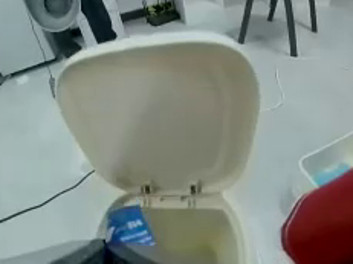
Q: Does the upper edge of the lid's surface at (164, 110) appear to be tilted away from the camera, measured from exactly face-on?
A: No.
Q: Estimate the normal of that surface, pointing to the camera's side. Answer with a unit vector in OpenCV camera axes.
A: [-0.01, 0.79, -0.62]
